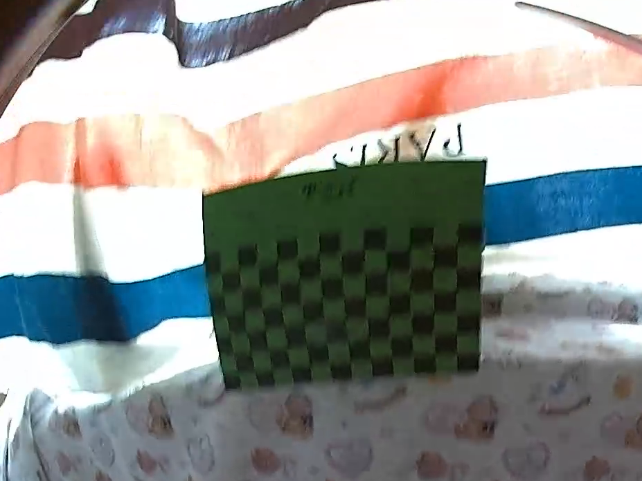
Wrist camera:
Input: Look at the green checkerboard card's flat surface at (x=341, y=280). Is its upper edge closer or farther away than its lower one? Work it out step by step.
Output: Normal (right, down, forward): x=-0.26, y=0.09, z=-0.96
Result: closer
